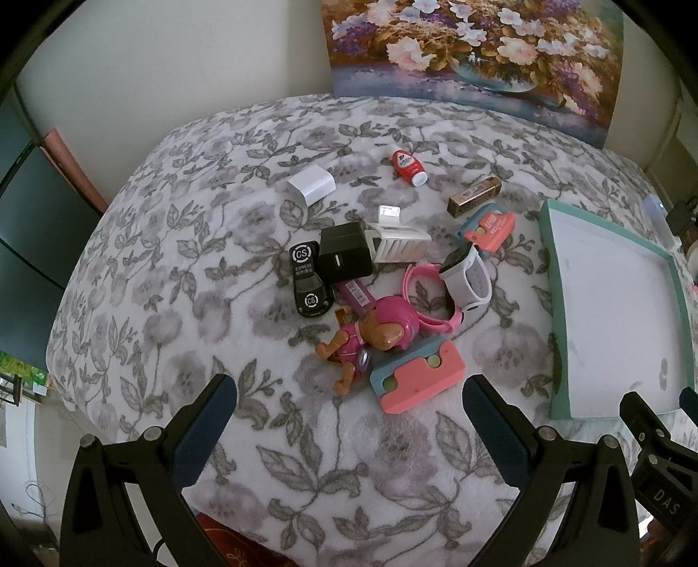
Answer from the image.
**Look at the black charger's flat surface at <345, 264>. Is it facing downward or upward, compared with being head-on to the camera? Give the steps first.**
Normal (right, down, forward): [0.05, 0.56, -0.83]
Result: Downward.

